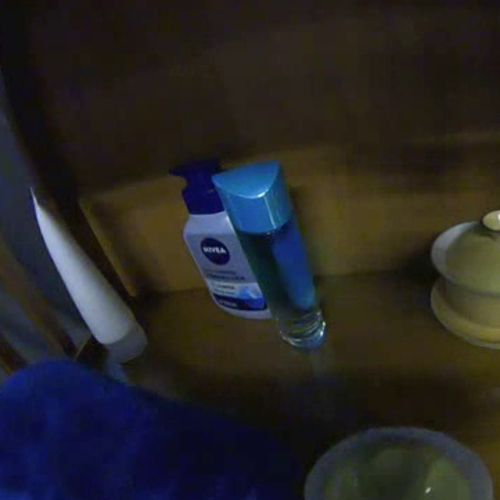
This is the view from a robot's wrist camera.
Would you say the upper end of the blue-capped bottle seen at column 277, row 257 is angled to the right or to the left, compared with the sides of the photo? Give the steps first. Ends: upper column 243, row 165; lower column 314, row 348
Result: Left
